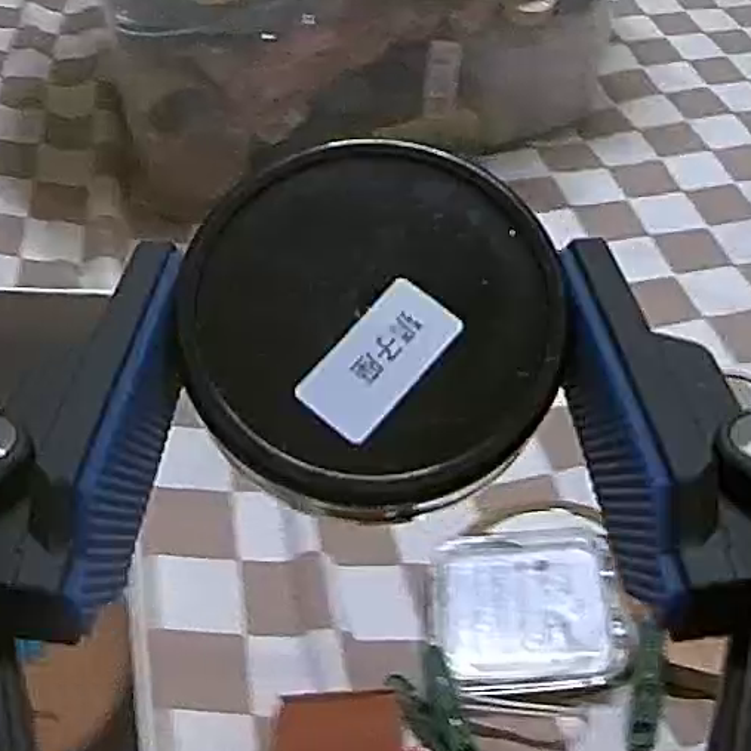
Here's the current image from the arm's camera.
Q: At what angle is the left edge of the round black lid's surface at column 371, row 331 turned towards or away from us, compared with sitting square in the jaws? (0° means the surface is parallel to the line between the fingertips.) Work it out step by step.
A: Normal (right, down, forward): x=0.01, y=-0.29, z=-0.96
Line between the fingertips: x=1.00, y=0.00, z=0.03
Result: Away by 1 deg
